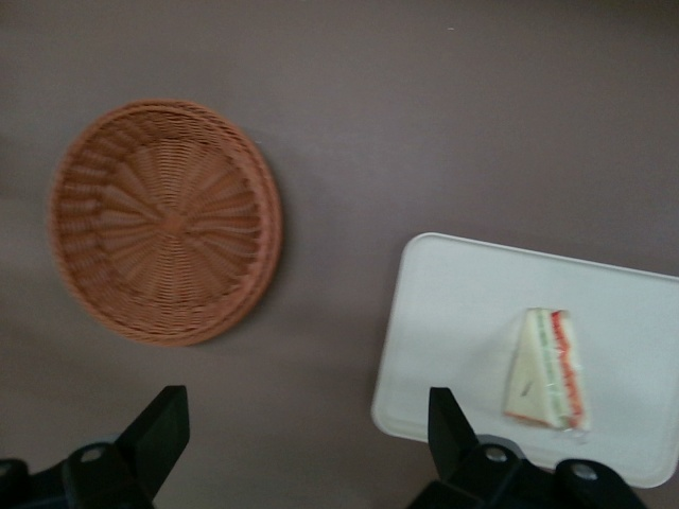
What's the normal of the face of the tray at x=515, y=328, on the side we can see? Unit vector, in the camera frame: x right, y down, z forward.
[-0.09, 0.06, -0.99]
